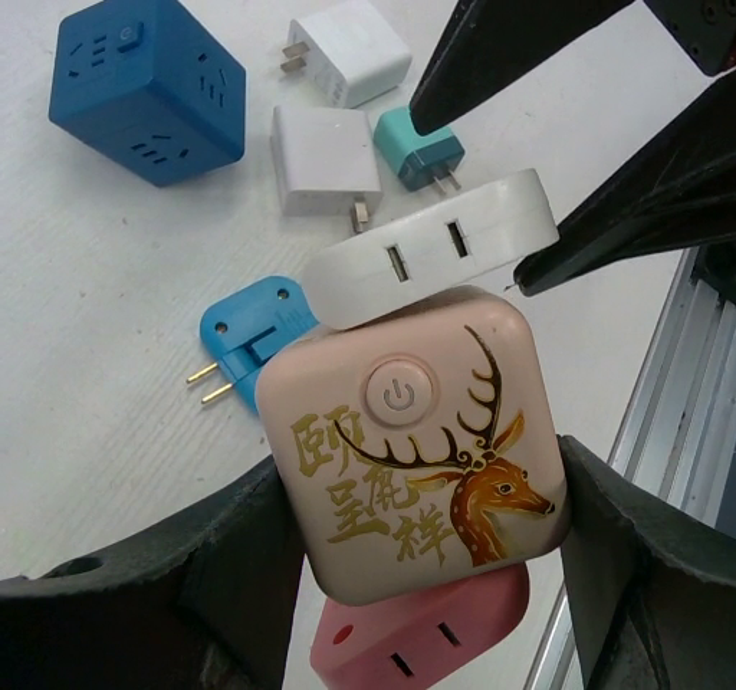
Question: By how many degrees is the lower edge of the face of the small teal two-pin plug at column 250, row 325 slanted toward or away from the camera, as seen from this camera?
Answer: 19 degrees toward the camera

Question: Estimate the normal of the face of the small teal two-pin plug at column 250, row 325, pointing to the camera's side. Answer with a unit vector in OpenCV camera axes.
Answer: [0.24, -0.29, -0.93]

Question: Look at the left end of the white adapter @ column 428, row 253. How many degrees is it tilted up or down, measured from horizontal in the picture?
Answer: 22 degrees down

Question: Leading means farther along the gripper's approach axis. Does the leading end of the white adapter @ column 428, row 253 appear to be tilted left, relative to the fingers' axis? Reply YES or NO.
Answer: NO

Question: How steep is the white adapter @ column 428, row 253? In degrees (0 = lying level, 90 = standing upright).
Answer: 26 degrees

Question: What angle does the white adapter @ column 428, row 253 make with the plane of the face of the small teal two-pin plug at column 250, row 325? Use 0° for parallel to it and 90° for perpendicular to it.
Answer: 27 degrees

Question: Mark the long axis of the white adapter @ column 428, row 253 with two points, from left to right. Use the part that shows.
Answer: column 308, row 302 and column 549, row 205

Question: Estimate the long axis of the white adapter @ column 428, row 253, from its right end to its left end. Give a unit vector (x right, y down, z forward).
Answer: [-0.92, 0.38, 0.13]

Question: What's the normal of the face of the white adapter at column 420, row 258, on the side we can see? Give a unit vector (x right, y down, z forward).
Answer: [-0.09, 0.14, -0.99]

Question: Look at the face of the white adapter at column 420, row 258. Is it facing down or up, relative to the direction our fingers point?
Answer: Up

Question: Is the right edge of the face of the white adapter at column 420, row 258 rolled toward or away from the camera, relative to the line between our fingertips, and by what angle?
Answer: 4 degrees away from the camera

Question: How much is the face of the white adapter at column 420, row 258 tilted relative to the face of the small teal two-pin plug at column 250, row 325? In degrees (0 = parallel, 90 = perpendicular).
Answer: 32 degrees

